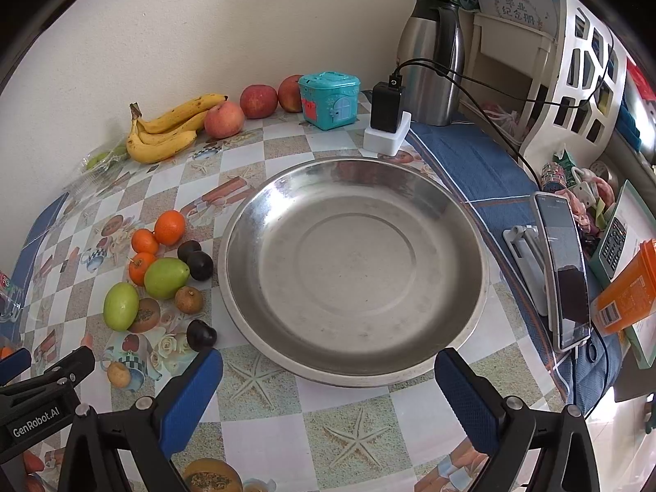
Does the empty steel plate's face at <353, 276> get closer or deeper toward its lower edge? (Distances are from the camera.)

closer

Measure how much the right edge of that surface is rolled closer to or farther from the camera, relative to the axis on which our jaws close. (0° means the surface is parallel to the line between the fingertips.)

closer to the camera by 3 deg

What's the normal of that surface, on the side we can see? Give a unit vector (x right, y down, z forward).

[-0.04, -0.59, -0.81]

